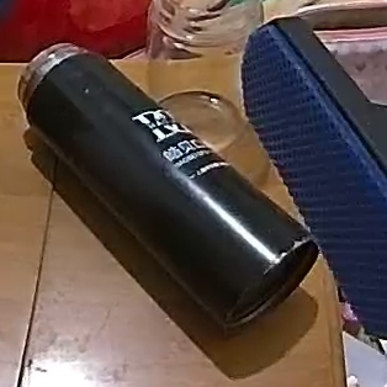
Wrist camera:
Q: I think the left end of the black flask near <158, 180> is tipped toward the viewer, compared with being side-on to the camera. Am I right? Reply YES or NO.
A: NO
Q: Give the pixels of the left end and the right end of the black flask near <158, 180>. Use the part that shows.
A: <35, 57> and <282, 299>
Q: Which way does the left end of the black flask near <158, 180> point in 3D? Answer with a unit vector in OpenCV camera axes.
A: (-0.64, -0.63, 0.44)
